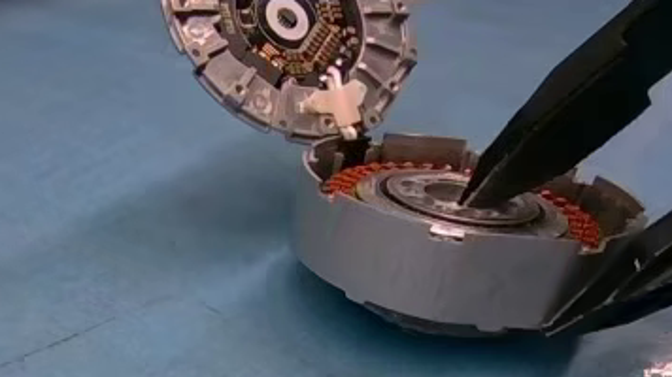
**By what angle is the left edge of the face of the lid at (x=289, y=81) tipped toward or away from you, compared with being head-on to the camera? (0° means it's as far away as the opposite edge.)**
Toward by 10°.

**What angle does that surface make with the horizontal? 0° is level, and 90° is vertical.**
53°.

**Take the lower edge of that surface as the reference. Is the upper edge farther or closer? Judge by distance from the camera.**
Farther.

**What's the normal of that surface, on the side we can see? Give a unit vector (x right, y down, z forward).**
[0.22, -0.18, -0.96]

